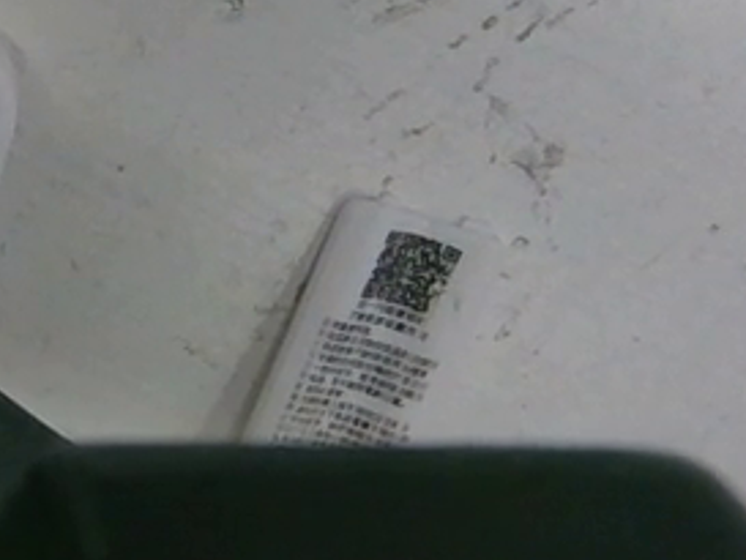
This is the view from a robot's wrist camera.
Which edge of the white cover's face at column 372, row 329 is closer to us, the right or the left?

the left edge

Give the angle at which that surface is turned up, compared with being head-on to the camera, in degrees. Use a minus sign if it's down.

-25

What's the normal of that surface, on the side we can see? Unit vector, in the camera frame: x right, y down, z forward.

[0.26, 0.38, -0.89]

